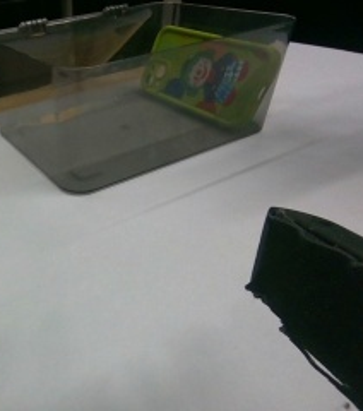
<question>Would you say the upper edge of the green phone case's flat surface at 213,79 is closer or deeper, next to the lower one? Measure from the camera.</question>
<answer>closer</answer>
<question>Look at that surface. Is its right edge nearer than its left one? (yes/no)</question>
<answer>no</answer>
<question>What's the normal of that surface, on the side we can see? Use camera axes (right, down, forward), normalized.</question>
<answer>[0.69, 0.48, -0.54]</answer>
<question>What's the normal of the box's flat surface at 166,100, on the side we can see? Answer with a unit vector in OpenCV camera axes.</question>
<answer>[0.68, 0.49, -0.54]</answer>
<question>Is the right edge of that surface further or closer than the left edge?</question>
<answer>further</answer>
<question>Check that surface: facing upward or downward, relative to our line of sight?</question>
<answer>downward</answer>
